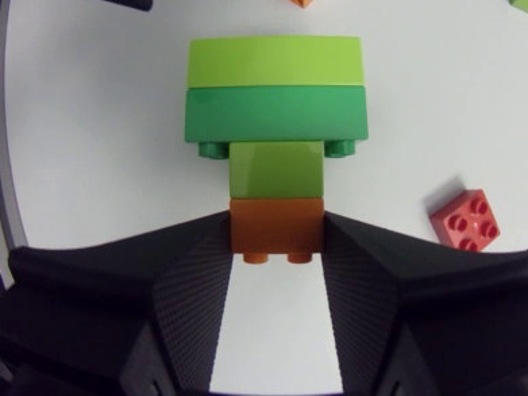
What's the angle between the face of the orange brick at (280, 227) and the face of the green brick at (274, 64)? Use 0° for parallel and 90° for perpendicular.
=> 5°.
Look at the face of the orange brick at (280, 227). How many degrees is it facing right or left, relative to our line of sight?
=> Left by 2°.
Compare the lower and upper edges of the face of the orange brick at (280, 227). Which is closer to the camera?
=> Upper.
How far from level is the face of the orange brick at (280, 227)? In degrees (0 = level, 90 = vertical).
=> 8°.
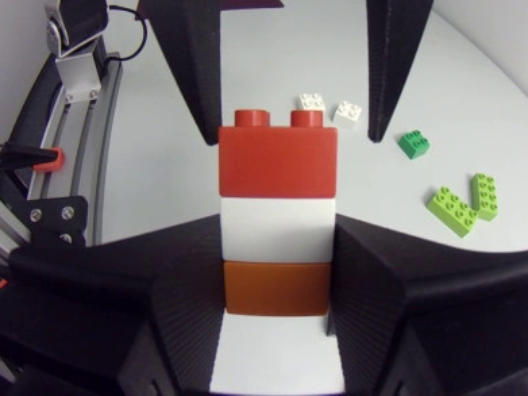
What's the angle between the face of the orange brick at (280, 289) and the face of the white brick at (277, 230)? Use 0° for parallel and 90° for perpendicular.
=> 3°.
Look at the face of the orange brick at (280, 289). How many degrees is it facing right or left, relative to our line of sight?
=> 0°.
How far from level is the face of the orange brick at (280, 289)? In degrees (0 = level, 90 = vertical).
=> 48°.
